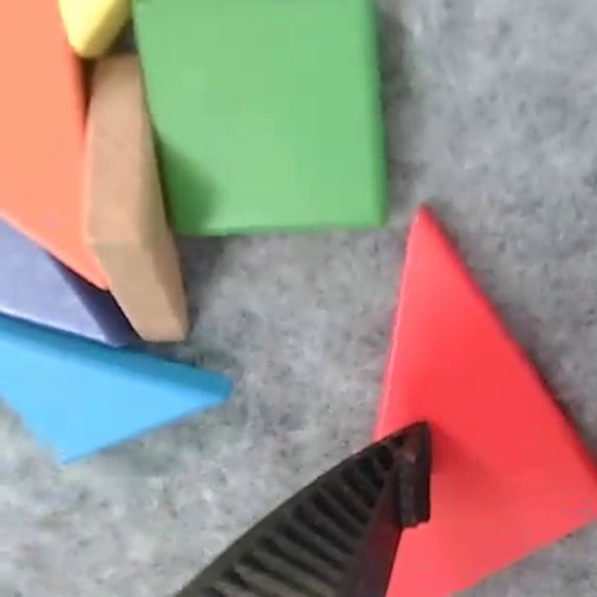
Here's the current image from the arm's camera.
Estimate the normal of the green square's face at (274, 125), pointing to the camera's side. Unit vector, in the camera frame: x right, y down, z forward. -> x=-0.20, y=0.31, z=-0.93
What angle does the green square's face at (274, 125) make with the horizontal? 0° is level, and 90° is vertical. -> 1 degree.
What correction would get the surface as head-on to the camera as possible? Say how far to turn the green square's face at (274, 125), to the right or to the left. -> Turn it 14 degrees to the right.
